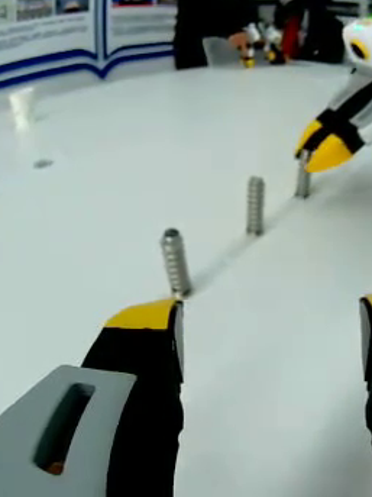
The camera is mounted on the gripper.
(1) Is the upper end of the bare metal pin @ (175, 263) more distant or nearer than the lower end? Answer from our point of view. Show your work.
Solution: Ends: upper (169, 229); lower (183, 296)
Axis, lower to upper (right, down, forward): (-0.12, -0.75, -0.66)
Result: Nearer
